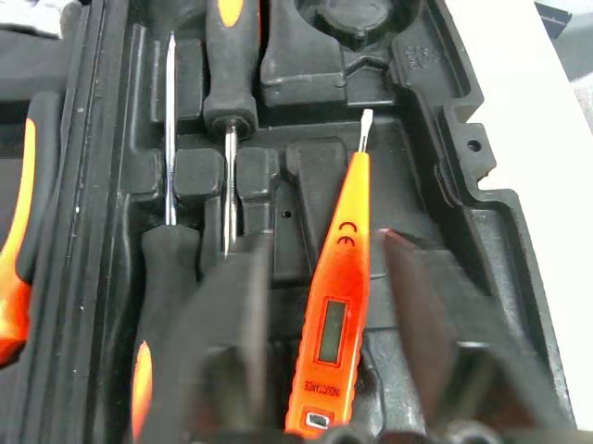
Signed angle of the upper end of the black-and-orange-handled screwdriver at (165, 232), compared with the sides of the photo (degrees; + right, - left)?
3

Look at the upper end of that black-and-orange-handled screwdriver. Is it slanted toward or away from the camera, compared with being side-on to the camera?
away

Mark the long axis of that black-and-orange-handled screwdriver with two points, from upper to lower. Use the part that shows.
(178, 36) and (153, 438)

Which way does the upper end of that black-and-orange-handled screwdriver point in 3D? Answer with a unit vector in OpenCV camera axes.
[-0.09, -0.91, 0.40]

